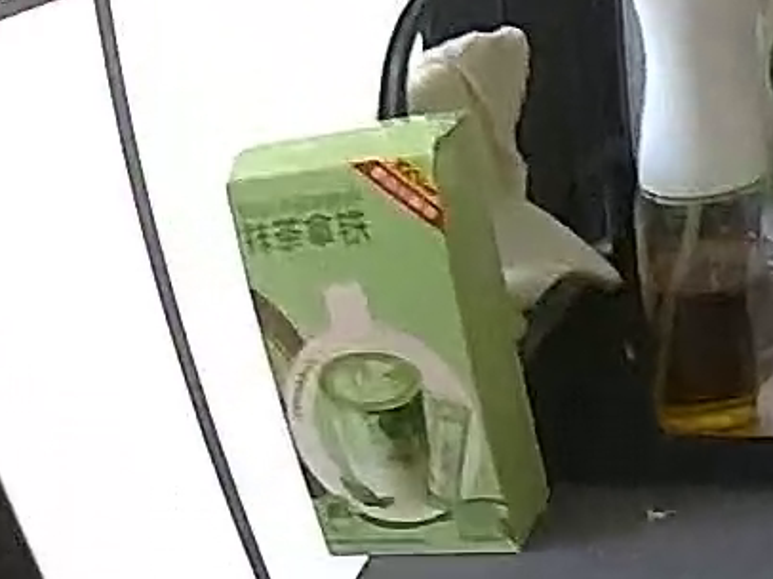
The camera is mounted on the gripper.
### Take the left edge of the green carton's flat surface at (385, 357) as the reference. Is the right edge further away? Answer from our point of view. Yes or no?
No.

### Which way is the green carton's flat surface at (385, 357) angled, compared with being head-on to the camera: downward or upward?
Down.

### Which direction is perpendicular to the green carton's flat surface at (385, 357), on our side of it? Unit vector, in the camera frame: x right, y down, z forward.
x=-0.43, y=0.47, z=-0.77

